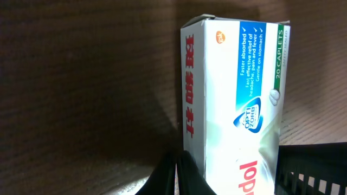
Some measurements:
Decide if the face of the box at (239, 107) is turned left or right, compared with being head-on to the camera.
Right

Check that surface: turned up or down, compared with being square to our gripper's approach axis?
Up

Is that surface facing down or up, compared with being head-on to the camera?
Down

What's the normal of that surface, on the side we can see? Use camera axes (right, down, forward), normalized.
[0.36, 0.16, -0.92]

